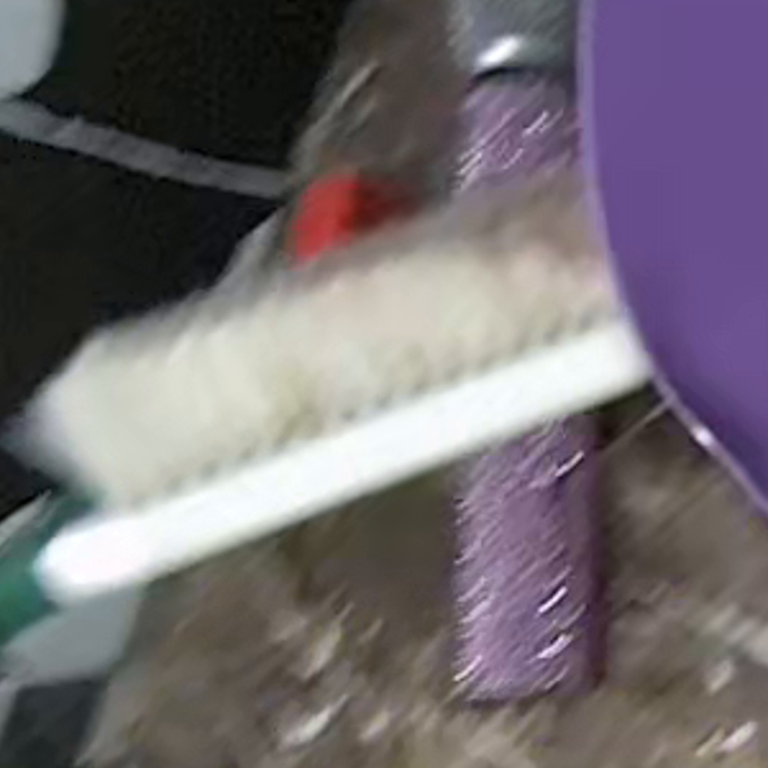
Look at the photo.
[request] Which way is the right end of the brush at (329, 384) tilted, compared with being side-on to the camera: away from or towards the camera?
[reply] Towards the camera.
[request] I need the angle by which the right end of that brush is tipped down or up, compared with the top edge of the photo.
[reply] 21 degrees up.
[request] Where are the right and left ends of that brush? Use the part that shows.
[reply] (617, 273) and (3, 510)
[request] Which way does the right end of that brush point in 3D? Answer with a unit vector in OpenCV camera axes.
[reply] (0.90, -0.37, -0.25)
